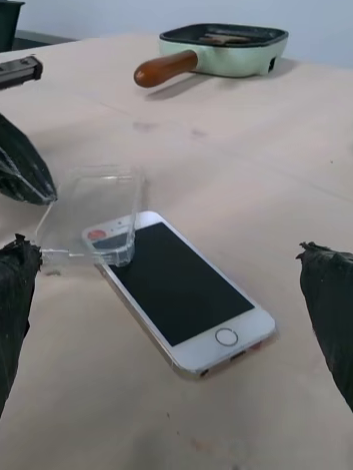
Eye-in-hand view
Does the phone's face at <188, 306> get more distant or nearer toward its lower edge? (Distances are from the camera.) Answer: Nearer
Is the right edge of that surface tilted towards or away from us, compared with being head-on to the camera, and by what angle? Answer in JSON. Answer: {"direction": "away", "degrees": 5}
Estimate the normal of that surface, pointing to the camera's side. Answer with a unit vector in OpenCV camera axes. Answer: (0.04, -0.79, -0.62)
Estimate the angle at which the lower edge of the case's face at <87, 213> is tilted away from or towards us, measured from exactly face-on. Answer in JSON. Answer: {"direction": "towards", "degrees": 56}
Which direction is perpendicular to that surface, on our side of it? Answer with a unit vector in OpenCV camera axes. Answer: (0.06, -0.79, -0.61)
